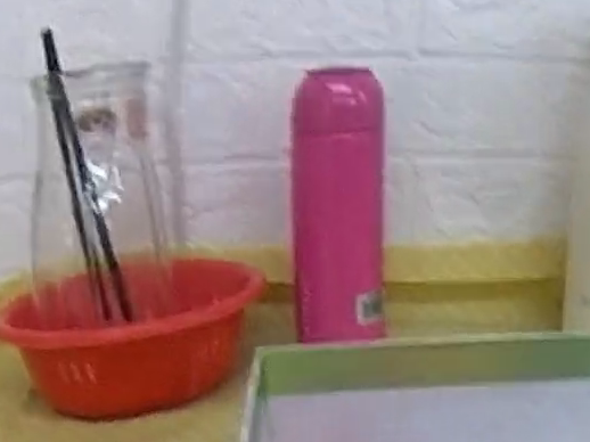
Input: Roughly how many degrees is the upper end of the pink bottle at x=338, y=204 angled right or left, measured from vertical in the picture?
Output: 0°.
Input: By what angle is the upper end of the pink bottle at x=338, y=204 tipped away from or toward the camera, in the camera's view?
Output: 6° toward.
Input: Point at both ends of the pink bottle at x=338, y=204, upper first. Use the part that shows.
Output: x=340, y=67 and x=341, y=342
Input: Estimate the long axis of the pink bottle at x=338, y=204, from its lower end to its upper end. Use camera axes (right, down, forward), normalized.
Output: (-0.04, -0.99, -0.12)
